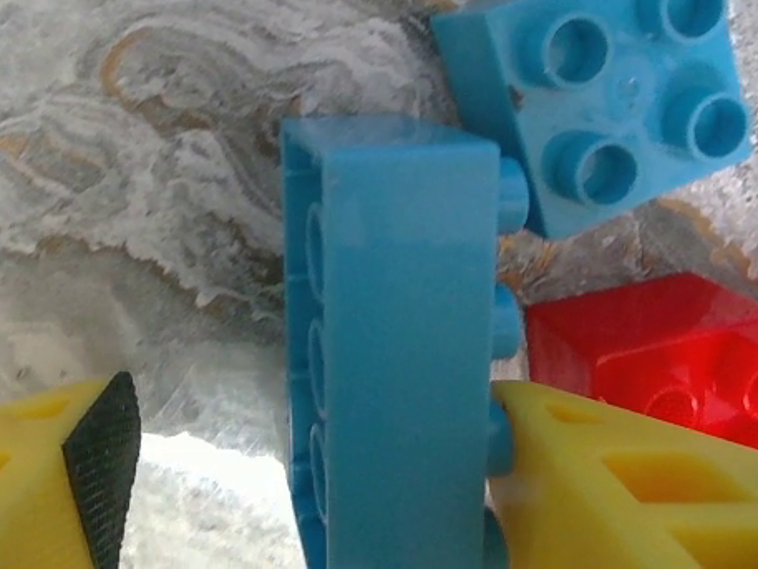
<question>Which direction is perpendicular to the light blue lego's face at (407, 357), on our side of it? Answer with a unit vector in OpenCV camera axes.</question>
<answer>[0.19, 0.36, -0.91]</answer>
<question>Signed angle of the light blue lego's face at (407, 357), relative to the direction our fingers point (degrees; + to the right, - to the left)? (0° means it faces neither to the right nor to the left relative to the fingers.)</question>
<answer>5</answer>
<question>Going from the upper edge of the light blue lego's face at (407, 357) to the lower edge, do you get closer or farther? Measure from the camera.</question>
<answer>farther</answer>
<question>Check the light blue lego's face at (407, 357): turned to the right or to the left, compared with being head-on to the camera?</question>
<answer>to the right</answer>
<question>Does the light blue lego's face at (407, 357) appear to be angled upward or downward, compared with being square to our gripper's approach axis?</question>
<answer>upward</answer>
